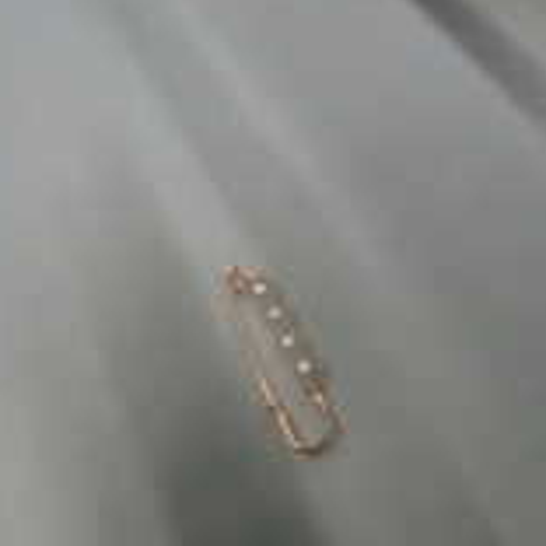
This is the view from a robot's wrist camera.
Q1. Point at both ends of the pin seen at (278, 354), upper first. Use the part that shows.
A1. (237, 263) and (321, 452)

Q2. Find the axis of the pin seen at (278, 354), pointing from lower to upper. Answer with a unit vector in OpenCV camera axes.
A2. x=-0.39, y=-0.83, z=0.41

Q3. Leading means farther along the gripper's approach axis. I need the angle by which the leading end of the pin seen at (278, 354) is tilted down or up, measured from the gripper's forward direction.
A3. 33 degrees up.

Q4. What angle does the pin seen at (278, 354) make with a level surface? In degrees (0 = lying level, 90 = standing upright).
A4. 0 degrees.

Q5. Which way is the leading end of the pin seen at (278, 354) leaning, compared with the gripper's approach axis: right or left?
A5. Left.

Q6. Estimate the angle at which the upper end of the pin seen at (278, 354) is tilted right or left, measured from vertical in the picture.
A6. 24 degrees left.

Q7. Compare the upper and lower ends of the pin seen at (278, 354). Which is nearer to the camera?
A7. The lower end.

